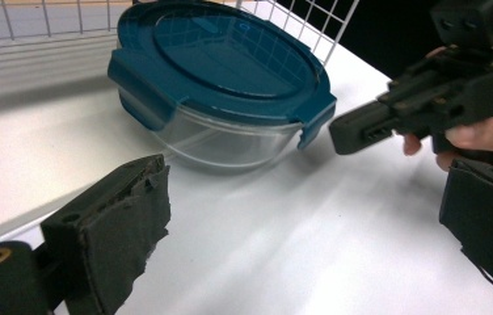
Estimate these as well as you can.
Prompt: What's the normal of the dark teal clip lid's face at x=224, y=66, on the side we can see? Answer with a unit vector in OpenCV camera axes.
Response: (0.25, -0.65, -0.72)

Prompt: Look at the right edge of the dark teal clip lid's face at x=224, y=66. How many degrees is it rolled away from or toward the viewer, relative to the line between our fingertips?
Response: Away by 19 deg

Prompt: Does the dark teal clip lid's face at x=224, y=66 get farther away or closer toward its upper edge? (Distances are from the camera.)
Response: Farther away

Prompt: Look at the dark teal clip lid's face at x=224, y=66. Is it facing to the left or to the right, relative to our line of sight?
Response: Right

